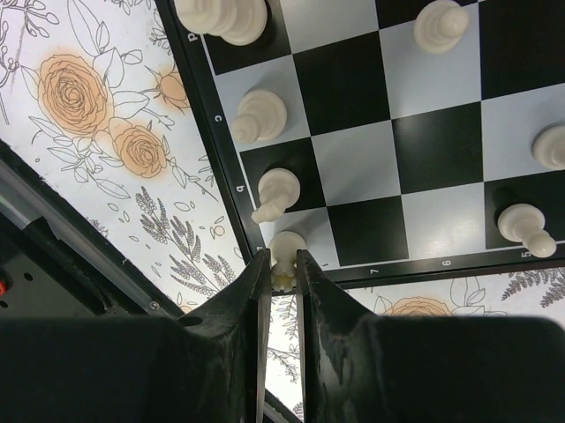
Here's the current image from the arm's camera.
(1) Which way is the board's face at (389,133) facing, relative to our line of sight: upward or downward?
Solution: down
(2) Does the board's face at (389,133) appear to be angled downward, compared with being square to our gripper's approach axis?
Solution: no
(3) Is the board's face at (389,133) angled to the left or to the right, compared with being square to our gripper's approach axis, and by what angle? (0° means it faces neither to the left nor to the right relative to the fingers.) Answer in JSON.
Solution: {"direction": "left", "degrees": 11}
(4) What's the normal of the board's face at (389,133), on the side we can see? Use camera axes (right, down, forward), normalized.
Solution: [-0.19, 0.42, -0.89]
